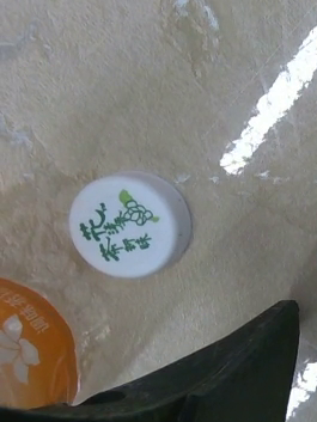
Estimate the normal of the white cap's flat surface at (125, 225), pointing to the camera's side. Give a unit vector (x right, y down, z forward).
x=-0.34, y=0.15, z=-0.93
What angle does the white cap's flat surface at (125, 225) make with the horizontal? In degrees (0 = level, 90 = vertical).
1°
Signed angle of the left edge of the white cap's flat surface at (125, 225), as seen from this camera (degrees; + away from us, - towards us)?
23
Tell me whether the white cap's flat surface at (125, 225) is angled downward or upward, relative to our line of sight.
downward
